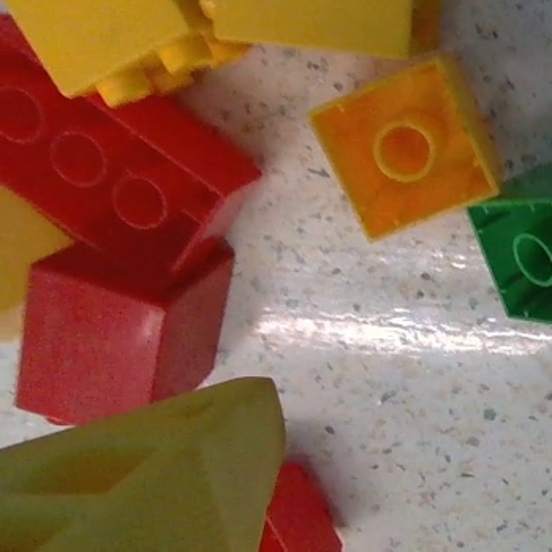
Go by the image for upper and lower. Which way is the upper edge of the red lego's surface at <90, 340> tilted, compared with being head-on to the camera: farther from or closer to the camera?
Closer

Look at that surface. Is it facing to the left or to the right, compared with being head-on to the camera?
Left

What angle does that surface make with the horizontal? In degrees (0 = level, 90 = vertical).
1°

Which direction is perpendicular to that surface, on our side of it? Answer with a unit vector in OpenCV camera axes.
(-0.39, 0.38, -0.84)

